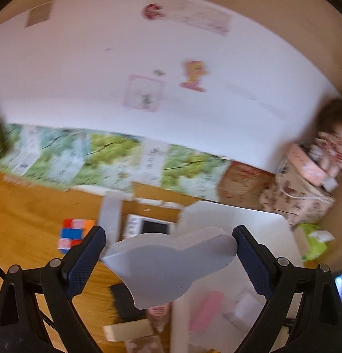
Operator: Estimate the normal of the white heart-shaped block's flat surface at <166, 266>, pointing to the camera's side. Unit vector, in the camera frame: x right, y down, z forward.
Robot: [0.16, 0.16, -0.97]
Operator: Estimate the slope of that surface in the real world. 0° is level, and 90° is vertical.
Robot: 59°.
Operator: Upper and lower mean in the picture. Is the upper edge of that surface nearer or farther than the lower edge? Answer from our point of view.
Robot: Nearer.
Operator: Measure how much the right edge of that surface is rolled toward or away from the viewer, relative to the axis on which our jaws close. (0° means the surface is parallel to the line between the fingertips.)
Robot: Away by 8°.
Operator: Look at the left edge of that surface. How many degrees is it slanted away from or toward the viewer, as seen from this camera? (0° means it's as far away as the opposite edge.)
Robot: Toward by 10°.
